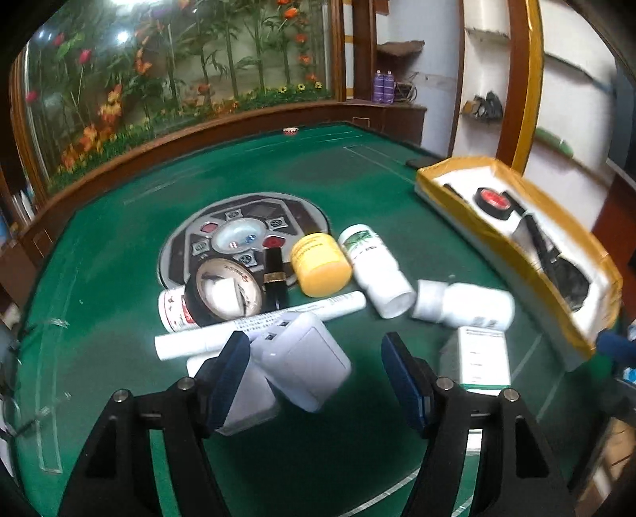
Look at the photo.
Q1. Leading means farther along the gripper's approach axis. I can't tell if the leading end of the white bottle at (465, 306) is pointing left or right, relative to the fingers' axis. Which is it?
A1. left

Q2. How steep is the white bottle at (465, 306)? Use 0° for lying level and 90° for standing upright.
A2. 3°

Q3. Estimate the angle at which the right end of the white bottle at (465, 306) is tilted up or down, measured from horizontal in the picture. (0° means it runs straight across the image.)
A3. 9° down

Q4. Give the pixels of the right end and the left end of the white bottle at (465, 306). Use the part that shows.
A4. (514, 313) and (414, 297)

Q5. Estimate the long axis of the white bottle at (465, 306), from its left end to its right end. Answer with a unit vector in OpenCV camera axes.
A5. x=0.95, y=0.15, z=-0.28

